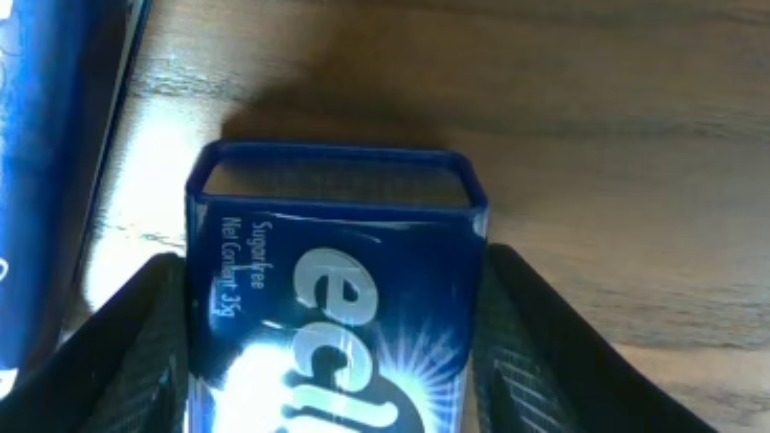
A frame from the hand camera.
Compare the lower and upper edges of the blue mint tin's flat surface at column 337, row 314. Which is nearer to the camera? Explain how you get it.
Normal (right, down, forward): [0.07, 0.43, -0.90]
Result: upper
